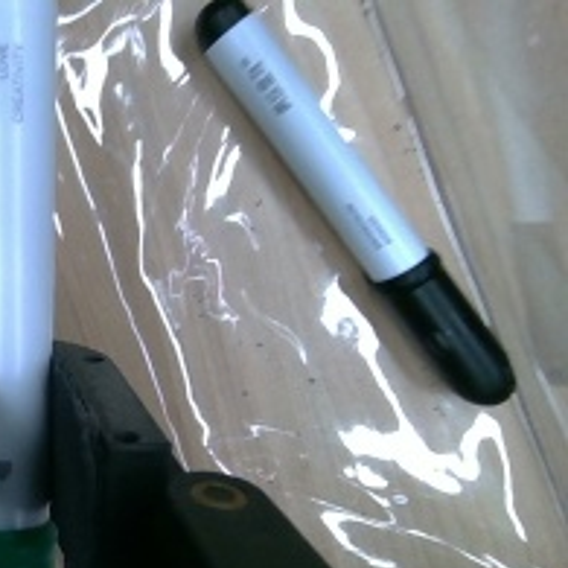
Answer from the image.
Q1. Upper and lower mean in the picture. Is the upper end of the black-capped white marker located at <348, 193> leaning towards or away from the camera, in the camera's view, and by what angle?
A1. Towards by 11°

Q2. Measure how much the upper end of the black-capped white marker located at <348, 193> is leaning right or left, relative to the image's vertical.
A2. Left by 37°

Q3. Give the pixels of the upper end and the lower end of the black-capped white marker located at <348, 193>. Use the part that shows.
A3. <205, 6> and <504, 400>

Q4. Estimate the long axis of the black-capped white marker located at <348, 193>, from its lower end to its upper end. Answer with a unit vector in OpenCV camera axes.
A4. [-0.55, -0.80, -0.23]

